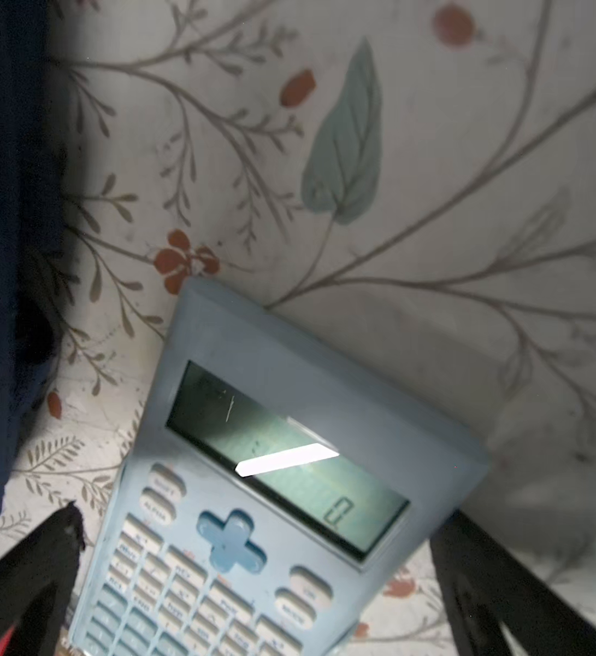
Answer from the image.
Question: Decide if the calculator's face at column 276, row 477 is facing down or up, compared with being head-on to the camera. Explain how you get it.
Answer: Normal (right, down, forward): (-0.23, 0.28, -0.93)
Result: Down

